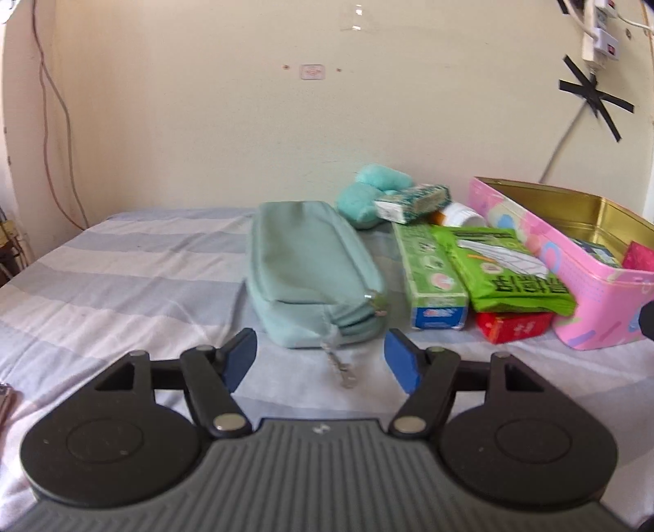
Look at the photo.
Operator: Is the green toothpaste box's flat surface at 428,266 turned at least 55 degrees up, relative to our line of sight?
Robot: Yes.
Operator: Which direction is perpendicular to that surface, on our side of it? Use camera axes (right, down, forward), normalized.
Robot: [-0.03, -0.89, -0.46]
